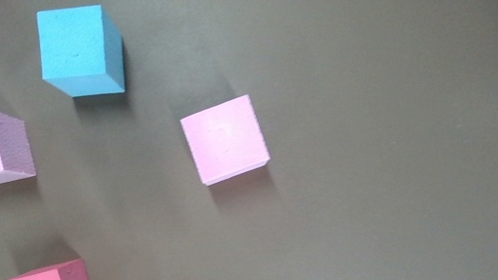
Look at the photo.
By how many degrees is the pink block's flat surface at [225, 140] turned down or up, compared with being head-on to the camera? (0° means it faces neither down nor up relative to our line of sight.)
8° up
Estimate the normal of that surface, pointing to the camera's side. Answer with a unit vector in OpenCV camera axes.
[0.03, -0.14, -0.99]
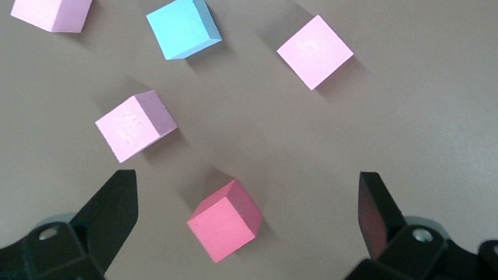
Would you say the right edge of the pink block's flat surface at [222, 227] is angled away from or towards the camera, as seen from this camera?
towards the camera
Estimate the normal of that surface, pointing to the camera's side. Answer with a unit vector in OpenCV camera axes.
[-0.16, 0.23, -0.96]
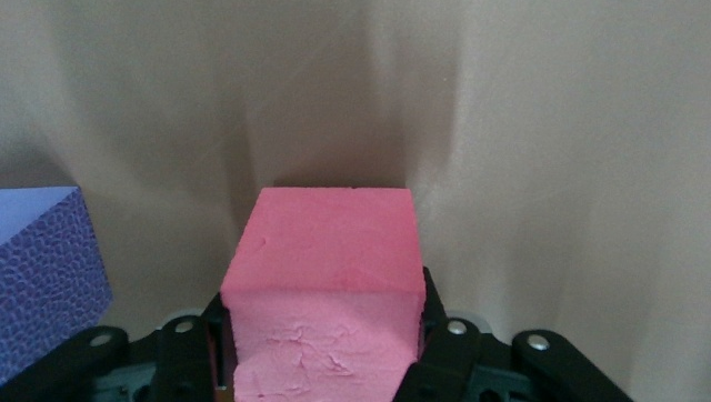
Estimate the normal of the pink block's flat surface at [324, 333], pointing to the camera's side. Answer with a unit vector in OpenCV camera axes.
[0.00, 0.54, -0.84]
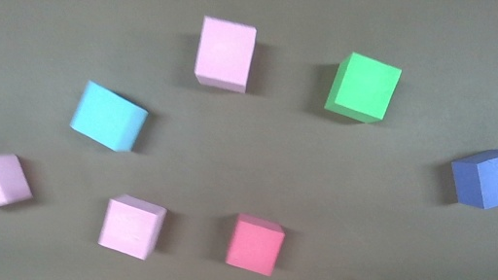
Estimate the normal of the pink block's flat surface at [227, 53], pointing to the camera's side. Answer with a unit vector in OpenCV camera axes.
[0.03, -0.04, -1.00]
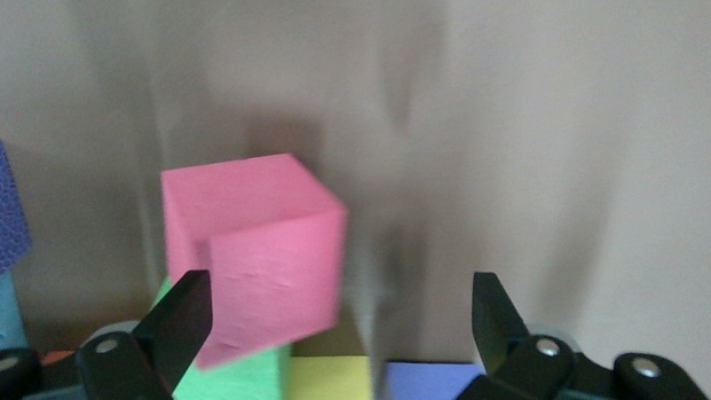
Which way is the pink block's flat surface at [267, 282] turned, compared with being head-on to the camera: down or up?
down
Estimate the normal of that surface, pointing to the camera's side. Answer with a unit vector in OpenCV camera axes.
[0.46, 0.37, -0.81]
